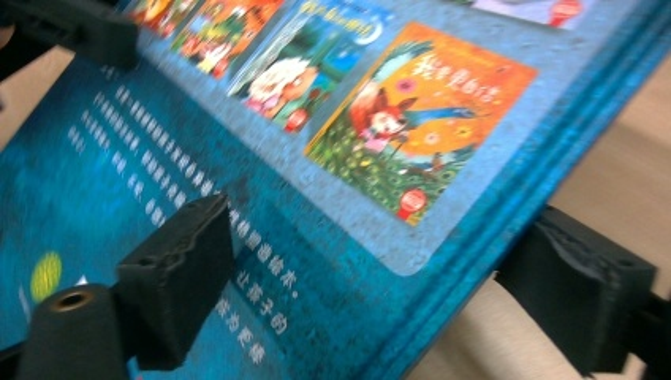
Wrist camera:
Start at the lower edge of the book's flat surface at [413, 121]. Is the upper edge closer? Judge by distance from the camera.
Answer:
No
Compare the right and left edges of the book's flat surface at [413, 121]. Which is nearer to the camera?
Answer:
Right
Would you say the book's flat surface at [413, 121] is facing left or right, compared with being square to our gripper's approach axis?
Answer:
Left
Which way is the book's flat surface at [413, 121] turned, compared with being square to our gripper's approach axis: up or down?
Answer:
Up
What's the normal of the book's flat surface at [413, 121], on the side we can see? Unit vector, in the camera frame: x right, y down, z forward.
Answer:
(-0.37, -0.27, -0.89)
